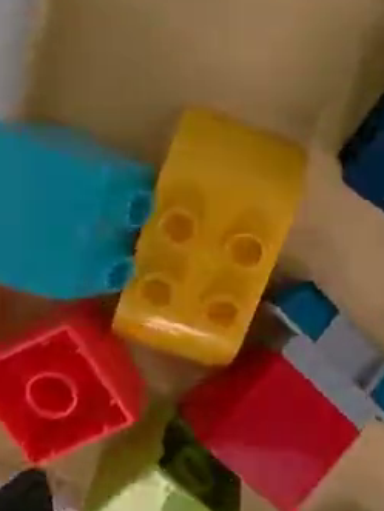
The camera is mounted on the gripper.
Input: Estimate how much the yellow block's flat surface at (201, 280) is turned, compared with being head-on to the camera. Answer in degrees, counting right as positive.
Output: -3
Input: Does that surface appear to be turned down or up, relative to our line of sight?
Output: down
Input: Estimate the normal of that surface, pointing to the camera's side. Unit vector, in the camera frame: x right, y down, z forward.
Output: x=-0.06, y=0.31, z=-0.95
